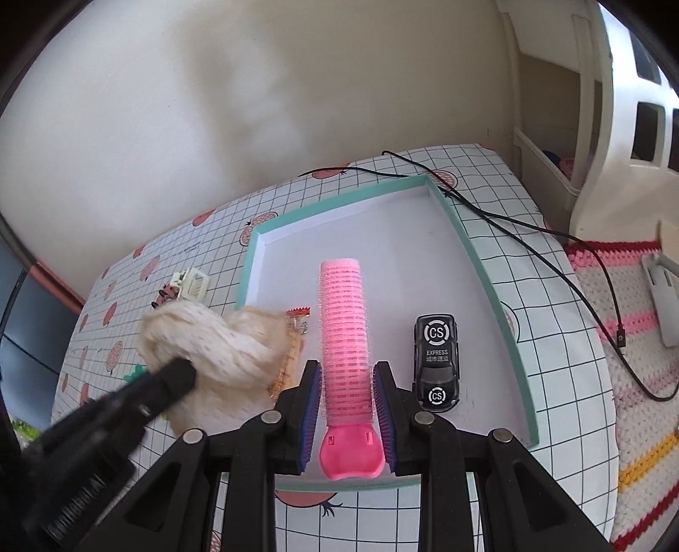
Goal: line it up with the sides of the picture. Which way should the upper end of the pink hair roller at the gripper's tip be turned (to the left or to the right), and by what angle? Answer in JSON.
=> {"turn": "right", "degrees": 5}
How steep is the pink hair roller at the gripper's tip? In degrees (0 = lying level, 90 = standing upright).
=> 13 degrees.
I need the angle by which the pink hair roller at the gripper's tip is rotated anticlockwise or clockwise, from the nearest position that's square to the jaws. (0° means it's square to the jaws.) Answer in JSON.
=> {"direction": "anticlockwise", "degrees": 6}
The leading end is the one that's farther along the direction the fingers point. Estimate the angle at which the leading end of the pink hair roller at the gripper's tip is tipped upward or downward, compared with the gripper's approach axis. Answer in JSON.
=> {"direction": "up", "degrees": 54}
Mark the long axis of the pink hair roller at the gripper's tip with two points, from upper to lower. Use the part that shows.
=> (338, 259) and (356, 479)
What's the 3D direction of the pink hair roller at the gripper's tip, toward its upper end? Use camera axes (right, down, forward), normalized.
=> x=-0.07, y=-0.89, z=0.45
